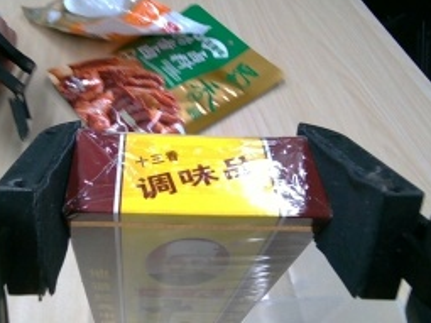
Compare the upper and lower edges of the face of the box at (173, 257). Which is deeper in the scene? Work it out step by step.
Normal (right, down, forward): [0.12, 0.80, -0.59]
Result: the lower edge
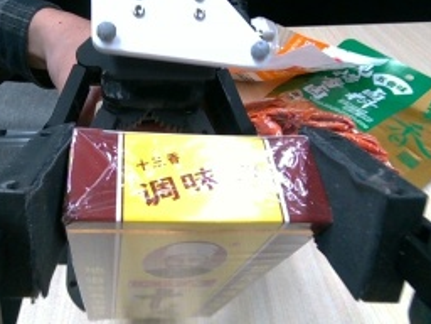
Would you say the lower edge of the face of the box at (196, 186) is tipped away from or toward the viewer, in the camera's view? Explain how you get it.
Normal (right, down, forward): [0.25, -0.49, -0.83]
Result: toward the viewer
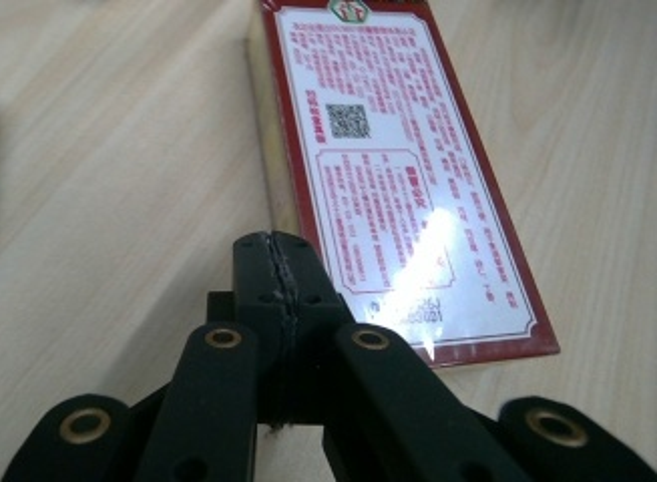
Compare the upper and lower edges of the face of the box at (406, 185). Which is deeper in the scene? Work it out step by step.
Normal (right, down, forward): [0.32, -0.39, -0.87]
Result: the upper edge
